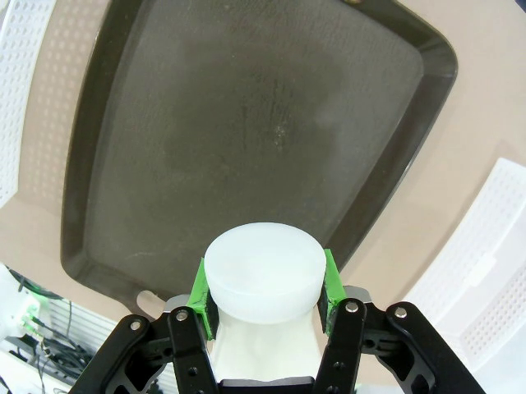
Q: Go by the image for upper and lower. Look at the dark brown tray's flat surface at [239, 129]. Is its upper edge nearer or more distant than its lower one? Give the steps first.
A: Normal (right, down, forward): (0.01, 0.42, -0.91)
Result: nearer
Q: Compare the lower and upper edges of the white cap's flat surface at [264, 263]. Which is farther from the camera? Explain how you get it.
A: Normal (right, down, forward): (0.02, -0.87, -0.49)
Result: upper
